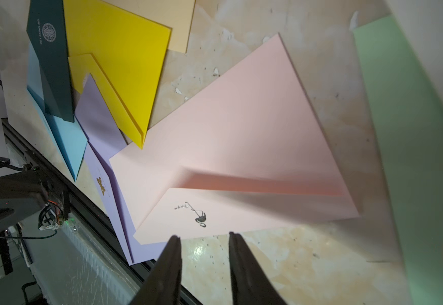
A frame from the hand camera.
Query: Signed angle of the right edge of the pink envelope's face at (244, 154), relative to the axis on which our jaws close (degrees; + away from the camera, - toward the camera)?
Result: -31
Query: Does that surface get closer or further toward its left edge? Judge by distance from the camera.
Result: Further.
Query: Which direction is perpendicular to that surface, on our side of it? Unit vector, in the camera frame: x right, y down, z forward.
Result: (-0.44, 0.20, -0.88)
